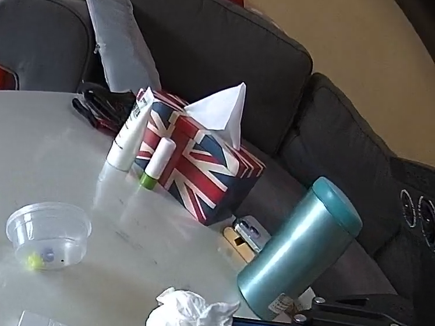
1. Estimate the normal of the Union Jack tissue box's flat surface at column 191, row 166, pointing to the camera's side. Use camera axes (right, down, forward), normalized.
[-0.38, 0.05, -0.92]
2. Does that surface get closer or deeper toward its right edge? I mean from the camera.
closer
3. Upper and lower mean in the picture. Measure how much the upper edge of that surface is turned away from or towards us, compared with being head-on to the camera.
4 degrees towards us
